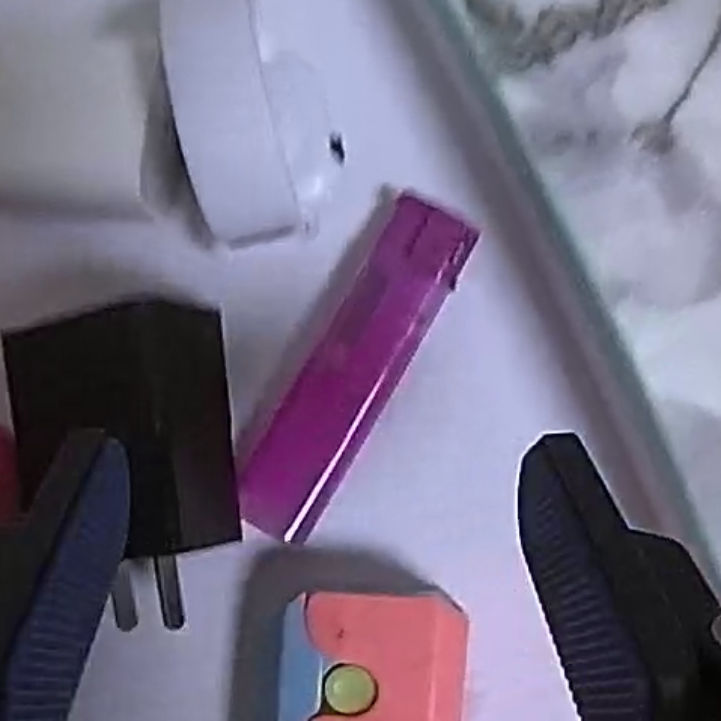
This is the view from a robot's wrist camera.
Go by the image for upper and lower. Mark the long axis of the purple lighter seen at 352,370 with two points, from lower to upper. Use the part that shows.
260,530 and 442,208
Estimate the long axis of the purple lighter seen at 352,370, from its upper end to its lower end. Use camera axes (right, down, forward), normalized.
(-0.49, 0.87, -0.05)
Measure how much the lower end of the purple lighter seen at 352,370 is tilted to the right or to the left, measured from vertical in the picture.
30° left
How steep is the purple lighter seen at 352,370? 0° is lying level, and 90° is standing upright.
2°
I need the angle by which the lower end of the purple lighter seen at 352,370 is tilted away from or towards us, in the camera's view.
2° towards
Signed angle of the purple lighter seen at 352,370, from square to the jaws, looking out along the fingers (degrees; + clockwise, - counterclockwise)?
32
